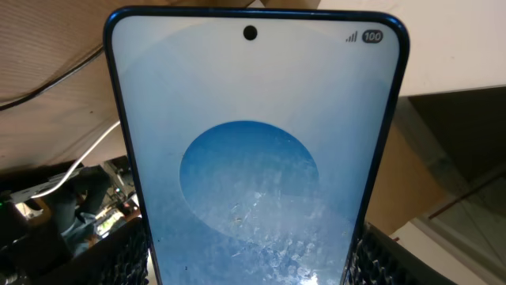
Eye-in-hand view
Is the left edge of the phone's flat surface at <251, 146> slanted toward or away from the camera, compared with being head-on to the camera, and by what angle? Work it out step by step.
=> Normal (right, down, forward): [-0.06, 0.38, -0.92]
Result: away by 4°
